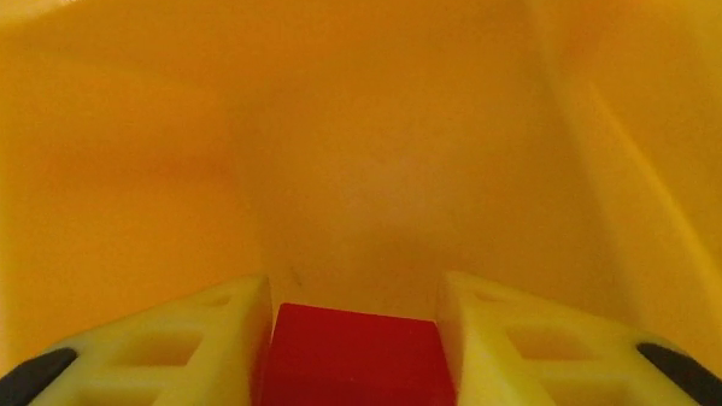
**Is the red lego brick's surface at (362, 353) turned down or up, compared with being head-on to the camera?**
Up.

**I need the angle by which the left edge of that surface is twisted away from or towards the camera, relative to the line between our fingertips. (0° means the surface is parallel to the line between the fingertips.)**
Towards by 6 deg.

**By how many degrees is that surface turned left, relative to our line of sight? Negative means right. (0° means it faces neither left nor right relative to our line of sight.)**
-8

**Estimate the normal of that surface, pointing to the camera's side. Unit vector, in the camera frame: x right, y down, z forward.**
x=0.10, y=-0.87, z=-0.48

